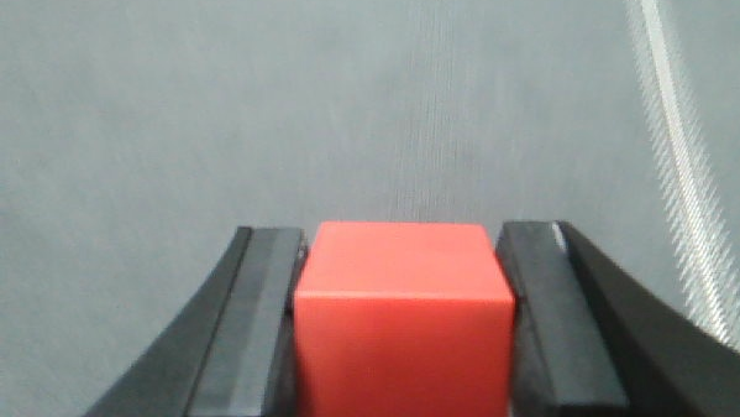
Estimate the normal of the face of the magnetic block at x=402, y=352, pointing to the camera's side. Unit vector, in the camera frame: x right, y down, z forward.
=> x=0.01, y=0.37, z=-0.93
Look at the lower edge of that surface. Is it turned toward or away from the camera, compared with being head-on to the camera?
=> Away from the camera
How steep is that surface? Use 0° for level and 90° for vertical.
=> 48 degrees
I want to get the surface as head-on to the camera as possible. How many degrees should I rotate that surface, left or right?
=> Turn it 4 degrees left
